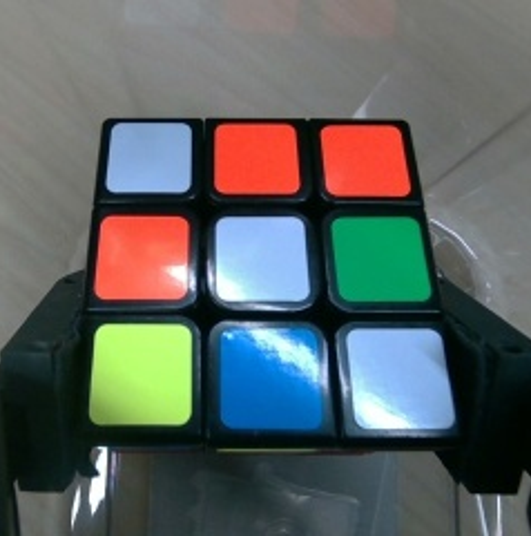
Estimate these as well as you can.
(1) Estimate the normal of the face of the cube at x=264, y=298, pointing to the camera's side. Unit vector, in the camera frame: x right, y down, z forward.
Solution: x=0.11, y=-0.35, z=-0.93
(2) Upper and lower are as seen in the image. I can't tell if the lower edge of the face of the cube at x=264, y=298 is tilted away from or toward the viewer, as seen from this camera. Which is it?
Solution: toward the viewer
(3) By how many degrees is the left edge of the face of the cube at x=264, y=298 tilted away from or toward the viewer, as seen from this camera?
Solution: 7° toward the viewer
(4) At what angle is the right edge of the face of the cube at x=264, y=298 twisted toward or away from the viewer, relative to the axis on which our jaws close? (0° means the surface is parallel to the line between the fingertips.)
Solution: 1° toward the viewer
